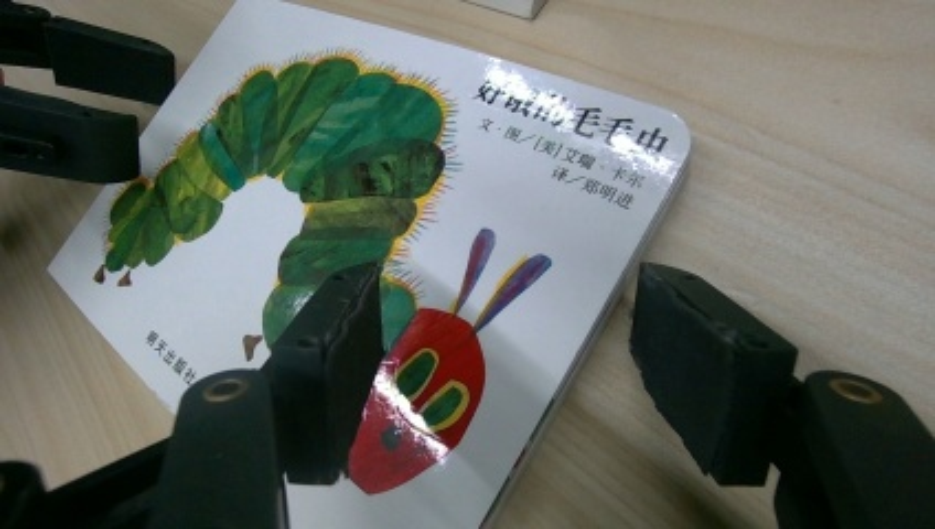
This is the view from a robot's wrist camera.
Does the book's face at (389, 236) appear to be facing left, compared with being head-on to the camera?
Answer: Yes
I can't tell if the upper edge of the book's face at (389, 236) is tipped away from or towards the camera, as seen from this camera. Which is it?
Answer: Away from the camera
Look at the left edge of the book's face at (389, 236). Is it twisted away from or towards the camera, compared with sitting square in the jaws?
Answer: Away from the camera
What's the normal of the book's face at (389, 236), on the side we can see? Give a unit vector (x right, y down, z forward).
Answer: (-0.34, -0.29, -0.89)
